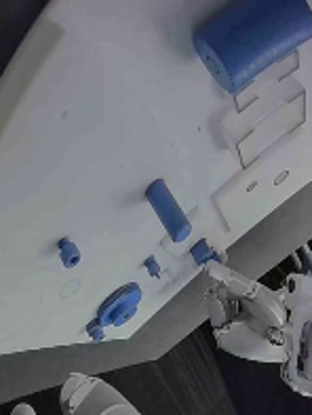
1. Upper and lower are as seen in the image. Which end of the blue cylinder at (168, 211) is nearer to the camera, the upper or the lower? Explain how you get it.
Ends: upper (151, 184); lower (184, 238)
Axis, lower to upper (right, down, forward): x=-0.54, y=-0.73, z=0.43
Result: Lower
